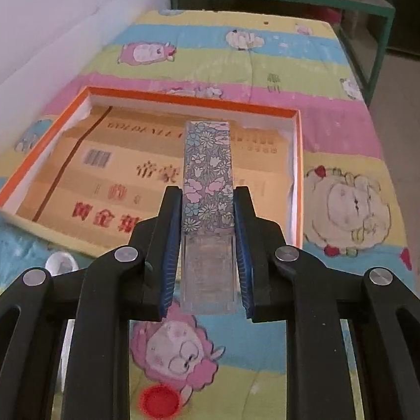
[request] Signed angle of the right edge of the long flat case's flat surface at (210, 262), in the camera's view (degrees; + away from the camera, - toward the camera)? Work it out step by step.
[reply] Normal (right, down, forward): [-0.04, -0.22, -0.97]
Result: -2
